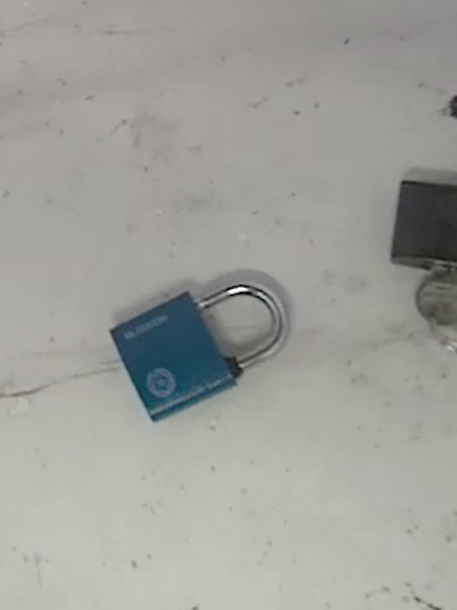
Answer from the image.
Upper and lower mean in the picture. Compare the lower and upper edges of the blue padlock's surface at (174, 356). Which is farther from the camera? upper
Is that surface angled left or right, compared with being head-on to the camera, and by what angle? 9° left
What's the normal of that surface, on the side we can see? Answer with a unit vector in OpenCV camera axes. (-0.11, -0.25, -0.96)
